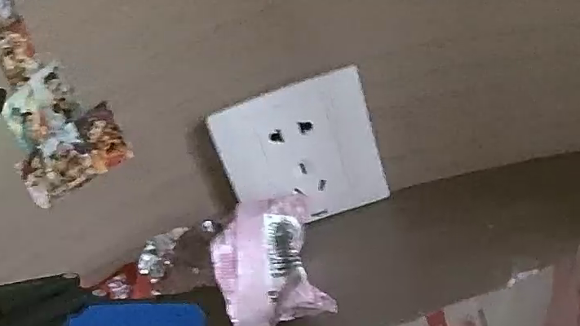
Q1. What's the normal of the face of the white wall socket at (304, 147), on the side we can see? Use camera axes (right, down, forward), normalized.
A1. x=-0.07, y=0.37, z=-0.93

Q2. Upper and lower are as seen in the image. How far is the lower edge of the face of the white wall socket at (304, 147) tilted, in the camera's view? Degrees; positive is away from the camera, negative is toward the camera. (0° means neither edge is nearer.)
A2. 20

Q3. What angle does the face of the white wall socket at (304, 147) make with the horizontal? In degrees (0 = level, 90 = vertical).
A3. 89 degrees

